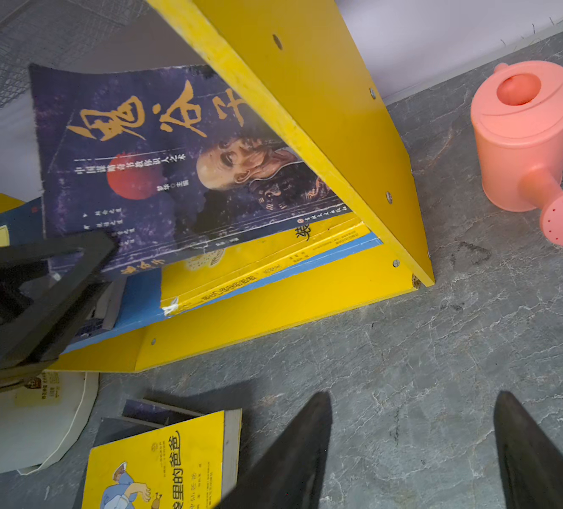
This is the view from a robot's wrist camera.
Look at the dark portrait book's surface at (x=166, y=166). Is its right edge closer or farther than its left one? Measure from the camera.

Closer

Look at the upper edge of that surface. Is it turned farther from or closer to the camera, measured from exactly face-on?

Farther from the camera

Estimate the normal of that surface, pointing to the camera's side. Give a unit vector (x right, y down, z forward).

x=-0.22, y=-0.17, z=-0.96

